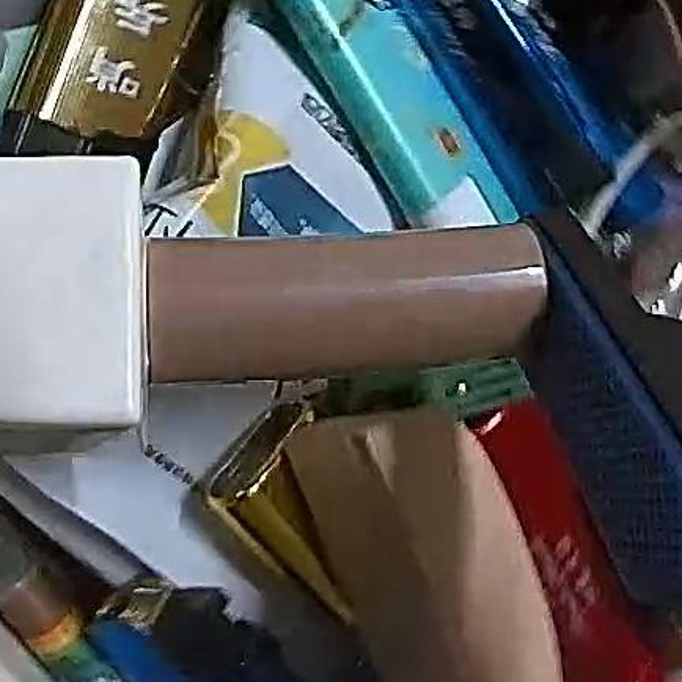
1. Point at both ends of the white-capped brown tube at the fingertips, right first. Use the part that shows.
column 545, row 289 and column 147, row 312
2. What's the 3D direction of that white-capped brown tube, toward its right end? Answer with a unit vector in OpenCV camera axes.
x=0.98, y=-0.05, z=0.20
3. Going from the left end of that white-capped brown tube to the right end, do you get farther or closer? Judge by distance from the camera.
farther
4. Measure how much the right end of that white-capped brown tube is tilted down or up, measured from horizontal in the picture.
up by 3 degrees
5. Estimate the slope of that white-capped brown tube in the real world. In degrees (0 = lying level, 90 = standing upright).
11 degrees
